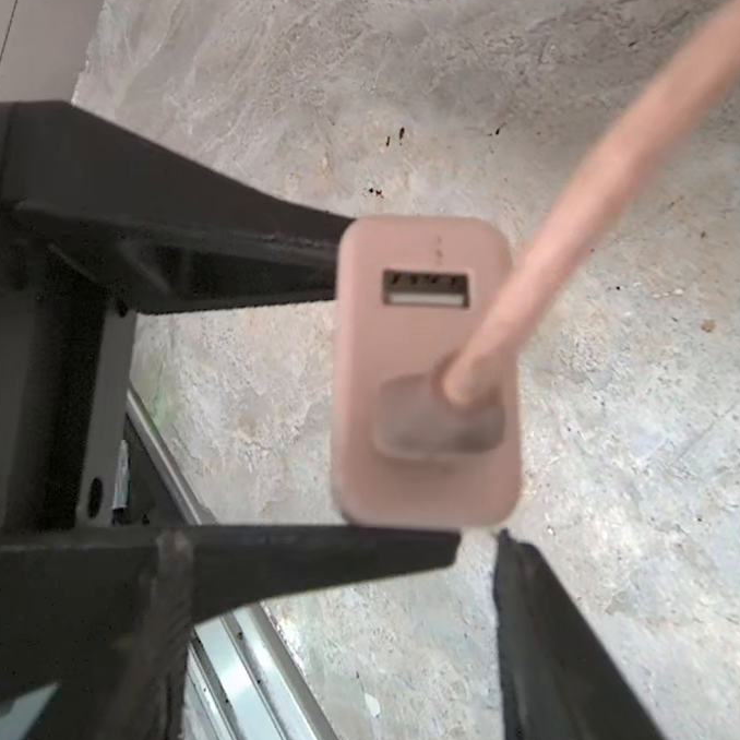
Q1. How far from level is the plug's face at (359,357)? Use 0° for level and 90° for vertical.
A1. 47°

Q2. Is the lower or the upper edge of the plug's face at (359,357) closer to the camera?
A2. Lower

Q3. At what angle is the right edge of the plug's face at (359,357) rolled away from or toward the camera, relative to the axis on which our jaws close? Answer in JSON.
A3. {"direction": "toward", "degrees": 2}

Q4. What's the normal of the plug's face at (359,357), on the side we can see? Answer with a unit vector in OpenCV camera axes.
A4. (0.01, -0.18, -0.98)

